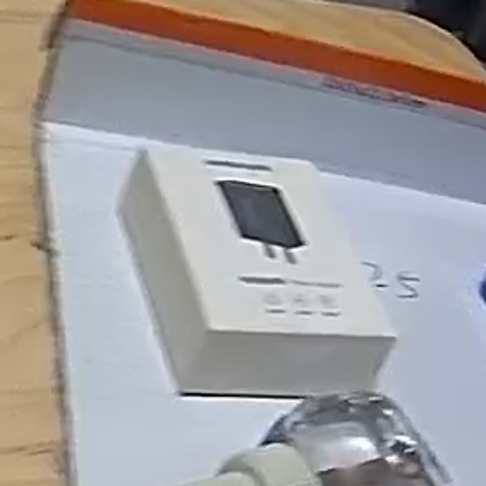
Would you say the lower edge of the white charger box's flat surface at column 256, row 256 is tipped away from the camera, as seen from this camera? nope
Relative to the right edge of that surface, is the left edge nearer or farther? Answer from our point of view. nearer
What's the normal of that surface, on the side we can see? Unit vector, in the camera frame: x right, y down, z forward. [0.34, -0.73, -0.60]
